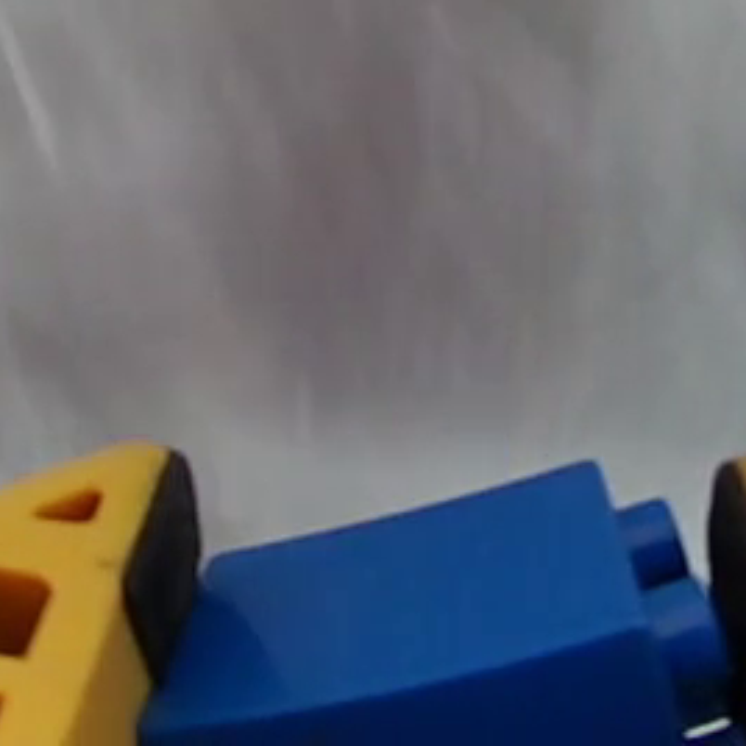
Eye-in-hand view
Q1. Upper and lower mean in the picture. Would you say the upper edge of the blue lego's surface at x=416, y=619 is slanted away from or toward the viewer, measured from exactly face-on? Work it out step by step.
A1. Normal (right, down, forward): x=-0.28, y=-0.87, z=-0.41
Result: away from the viewer

